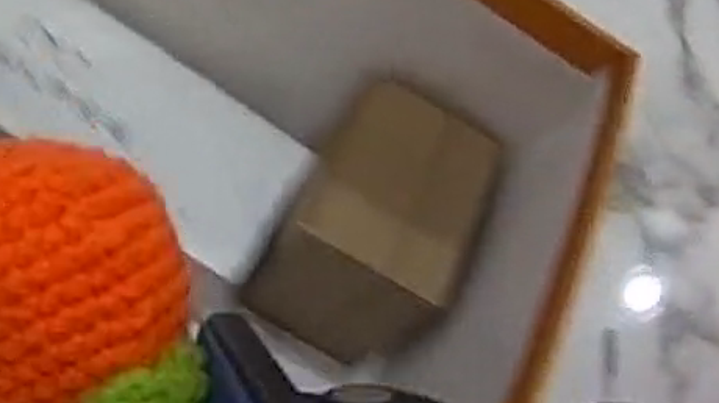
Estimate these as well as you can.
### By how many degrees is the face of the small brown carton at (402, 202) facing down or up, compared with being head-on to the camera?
up by 26°

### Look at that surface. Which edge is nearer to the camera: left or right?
left

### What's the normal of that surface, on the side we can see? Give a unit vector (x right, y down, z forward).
x=0.36, y=-0.40, z=-0.84

